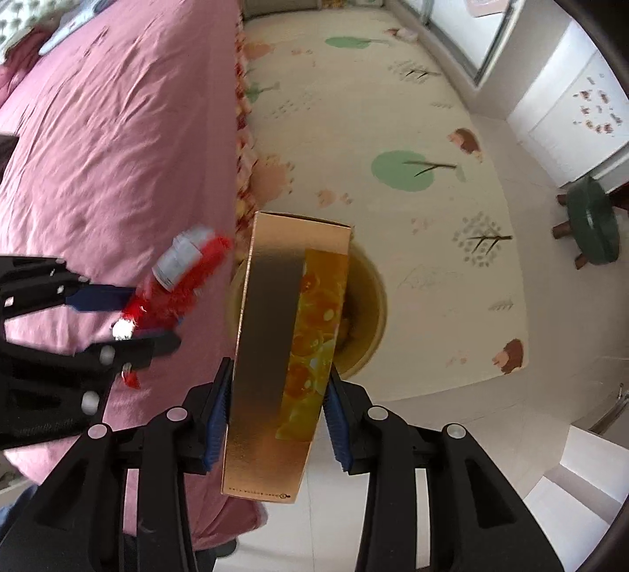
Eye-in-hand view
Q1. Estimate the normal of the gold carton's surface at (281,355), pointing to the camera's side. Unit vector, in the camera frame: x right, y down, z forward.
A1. x=0.08, y=0.01, z=-1.00

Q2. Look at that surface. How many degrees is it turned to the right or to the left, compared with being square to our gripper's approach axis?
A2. to the left by 4°

